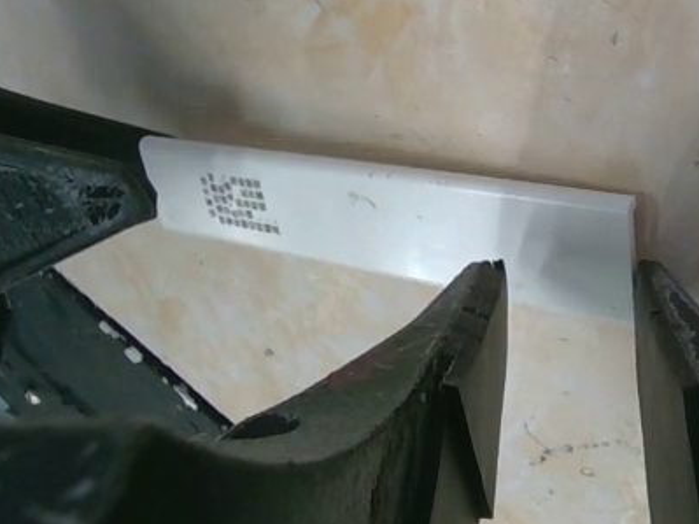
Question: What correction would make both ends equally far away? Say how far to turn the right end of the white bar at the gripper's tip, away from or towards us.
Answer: turn it away from us by 42 degrees

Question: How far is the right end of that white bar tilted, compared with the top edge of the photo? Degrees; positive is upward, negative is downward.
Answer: -9

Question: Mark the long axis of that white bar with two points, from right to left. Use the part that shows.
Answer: <640, 257> and <133, 178>

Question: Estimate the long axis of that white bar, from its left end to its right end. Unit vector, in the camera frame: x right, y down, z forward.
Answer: [0.74, 0.16, -0.65]

